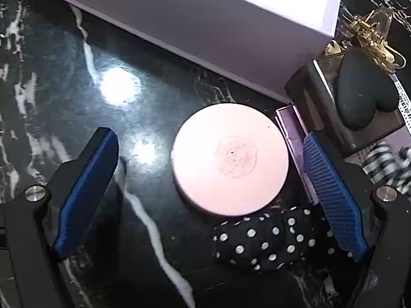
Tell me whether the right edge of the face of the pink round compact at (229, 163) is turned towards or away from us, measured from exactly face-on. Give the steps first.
Normal (right, down, forward): [0.08, -0.22, -0.97]
Result: away
